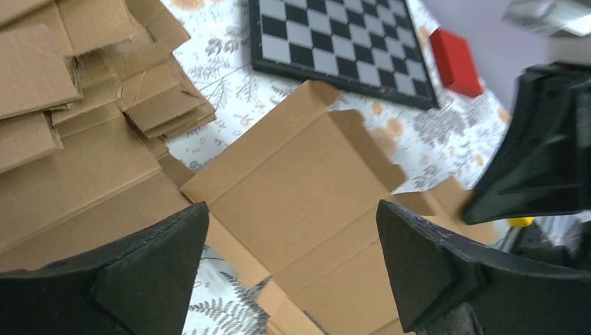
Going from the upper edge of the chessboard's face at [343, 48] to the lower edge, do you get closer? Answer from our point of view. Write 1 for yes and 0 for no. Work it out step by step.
Normal (right, down, forward): x=0.43, y=-0.37, z=-0.83
Result: 1
